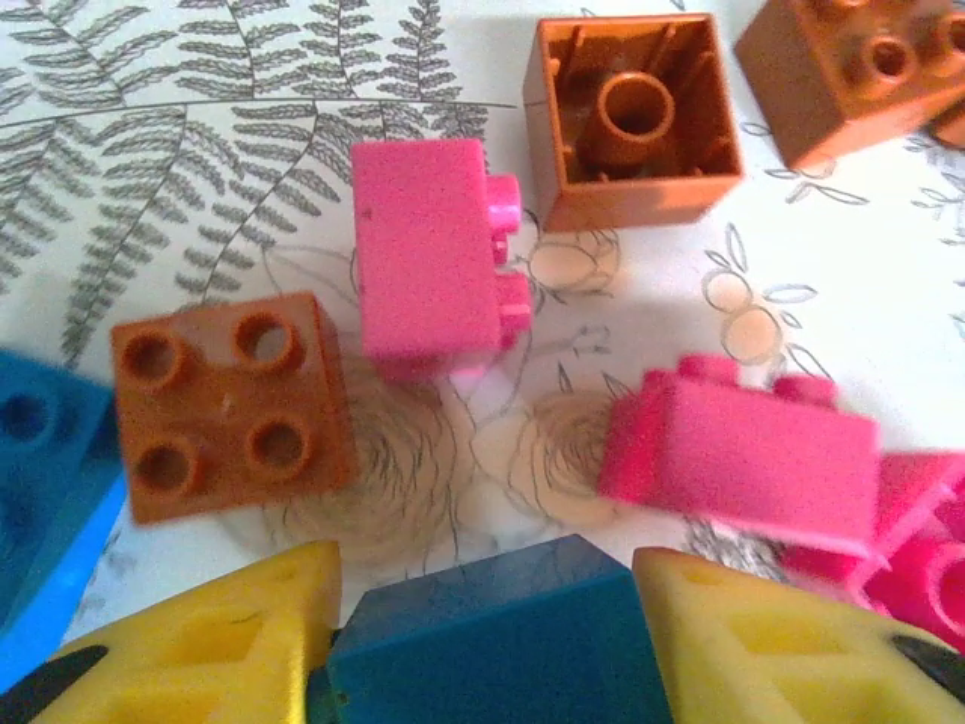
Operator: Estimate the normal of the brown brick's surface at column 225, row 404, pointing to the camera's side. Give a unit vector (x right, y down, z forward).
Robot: x=0.10, y=-0.12, z=-0.99
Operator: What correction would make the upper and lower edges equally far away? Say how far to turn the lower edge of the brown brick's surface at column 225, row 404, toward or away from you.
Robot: Turn it 3 deg away from me.
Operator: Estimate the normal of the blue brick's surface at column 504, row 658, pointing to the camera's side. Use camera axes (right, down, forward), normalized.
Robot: x=0.08, y=-0.19, z=-0.98
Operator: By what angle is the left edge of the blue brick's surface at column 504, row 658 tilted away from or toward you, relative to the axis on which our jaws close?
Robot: 6 deg toward me.
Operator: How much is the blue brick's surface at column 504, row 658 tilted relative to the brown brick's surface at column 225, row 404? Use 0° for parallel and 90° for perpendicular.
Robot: 4 deg.
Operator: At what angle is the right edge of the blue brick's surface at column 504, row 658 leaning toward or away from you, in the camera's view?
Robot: 7 deg away from me.
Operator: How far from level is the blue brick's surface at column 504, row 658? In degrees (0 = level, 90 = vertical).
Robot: 2 deg.
